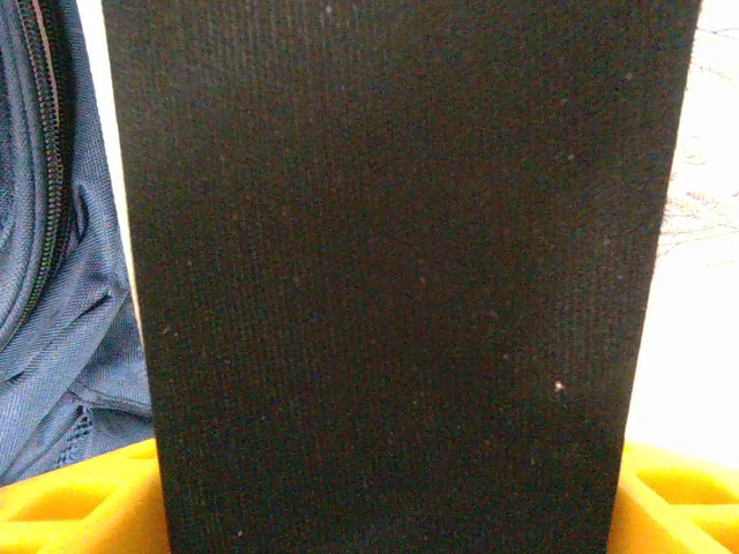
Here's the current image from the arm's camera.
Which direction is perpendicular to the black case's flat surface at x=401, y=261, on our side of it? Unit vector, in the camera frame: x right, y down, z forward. (-0.02, 0.21, -0.98)
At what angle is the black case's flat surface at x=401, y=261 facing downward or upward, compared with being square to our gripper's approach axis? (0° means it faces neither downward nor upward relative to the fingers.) 13° upward
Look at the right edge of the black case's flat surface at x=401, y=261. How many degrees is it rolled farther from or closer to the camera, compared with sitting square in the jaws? 1° closer to the camera
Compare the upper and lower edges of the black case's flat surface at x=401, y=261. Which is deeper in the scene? The lower edge
